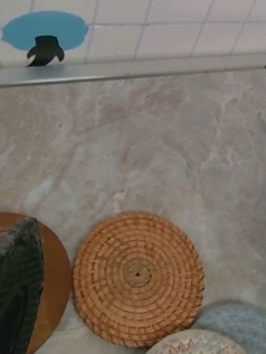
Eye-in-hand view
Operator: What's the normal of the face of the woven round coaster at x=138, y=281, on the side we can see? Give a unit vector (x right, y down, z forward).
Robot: x=0.15, y=-0.52, z=-0.84
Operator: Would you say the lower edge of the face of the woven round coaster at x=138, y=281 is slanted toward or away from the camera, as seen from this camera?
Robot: Toward
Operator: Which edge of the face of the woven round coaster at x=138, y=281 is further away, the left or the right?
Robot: Right
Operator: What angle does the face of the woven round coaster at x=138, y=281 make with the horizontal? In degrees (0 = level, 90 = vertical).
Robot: 1 degree
